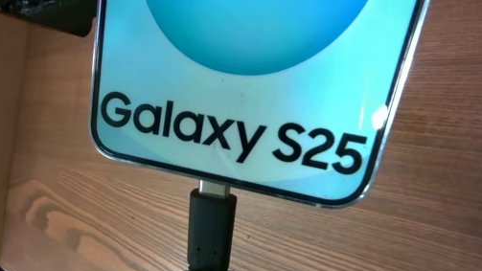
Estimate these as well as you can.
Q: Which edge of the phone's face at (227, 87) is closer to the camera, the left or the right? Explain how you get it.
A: Normal (right, down, forward): x=-0.18, y=-0.01, z=-0.98
Result: Right.
